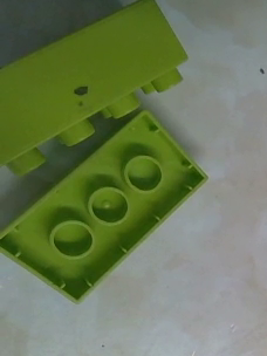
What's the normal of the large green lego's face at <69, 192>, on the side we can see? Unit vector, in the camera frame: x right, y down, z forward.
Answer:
(0.16, 0.03, -0.99)
